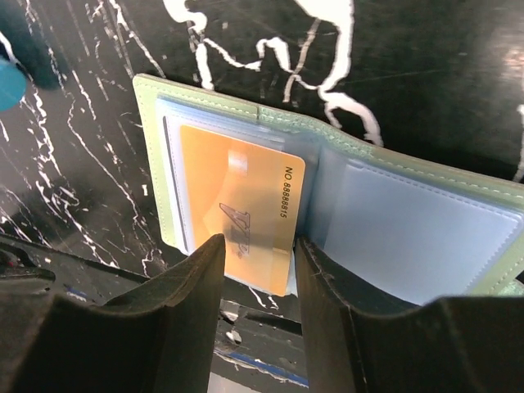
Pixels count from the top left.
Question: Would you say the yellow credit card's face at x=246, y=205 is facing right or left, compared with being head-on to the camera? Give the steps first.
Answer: Normal (right, down, forward): (-0.45, 0.52, -0.72)
Result: left

